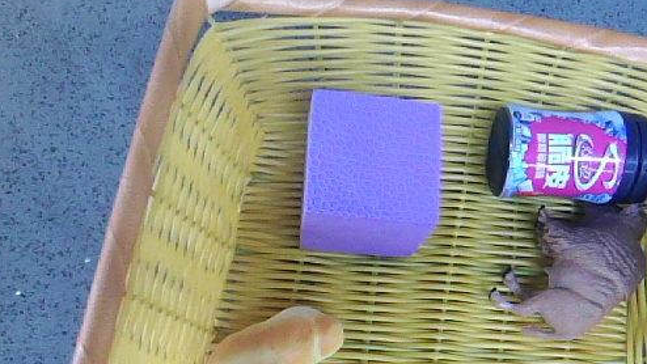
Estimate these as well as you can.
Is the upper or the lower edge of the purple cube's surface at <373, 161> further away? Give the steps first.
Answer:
Normal (right, down, forward): x=0.06, y=-0.40, z=-0.91
Result: upper
